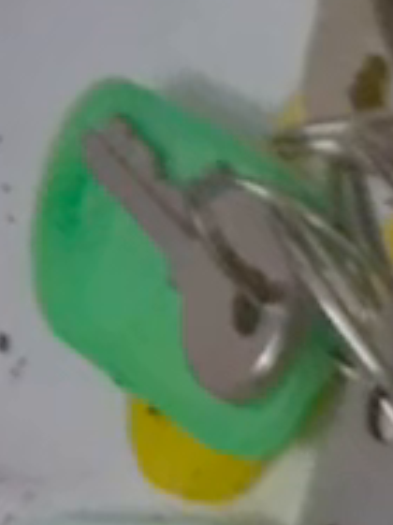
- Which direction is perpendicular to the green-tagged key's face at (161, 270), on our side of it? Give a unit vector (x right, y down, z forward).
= [-0.90, -0.28, -0.34]
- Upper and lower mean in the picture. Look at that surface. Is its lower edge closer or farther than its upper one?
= Closer.
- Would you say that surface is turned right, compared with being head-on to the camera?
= No.
